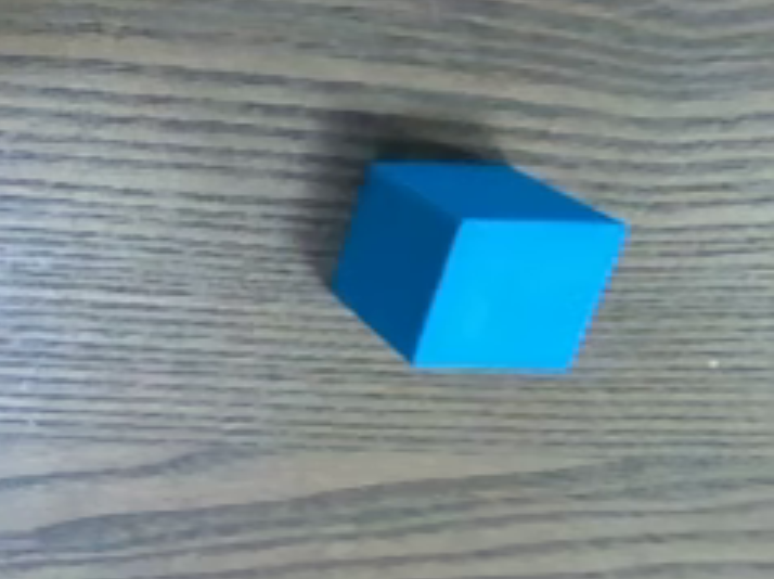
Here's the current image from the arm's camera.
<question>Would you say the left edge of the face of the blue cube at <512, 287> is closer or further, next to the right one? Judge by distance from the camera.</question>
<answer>Closer.</answer>
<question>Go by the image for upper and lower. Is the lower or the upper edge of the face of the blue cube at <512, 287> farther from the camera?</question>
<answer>The lower edge.</answer>
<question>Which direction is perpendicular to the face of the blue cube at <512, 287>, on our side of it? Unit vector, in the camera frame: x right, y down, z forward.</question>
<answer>(0.48, 0.41, -0.77)</answer>
